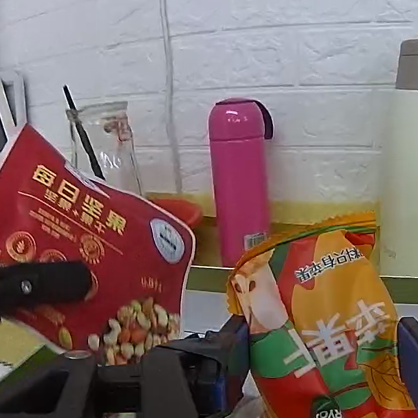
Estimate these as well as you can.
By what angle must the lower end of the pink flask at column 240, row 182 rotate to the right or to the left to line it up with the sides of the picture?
turn it 2° left

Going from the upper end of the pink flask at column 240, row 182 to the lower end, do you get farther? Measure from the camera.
yes

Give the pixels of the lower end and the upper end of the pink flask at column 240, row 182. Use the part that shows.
column 244, row 266 and column 238, row 98

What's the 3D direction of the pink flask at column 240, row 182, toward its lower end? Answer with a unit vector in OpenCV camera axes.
[0.06, 0.97, 0.23]

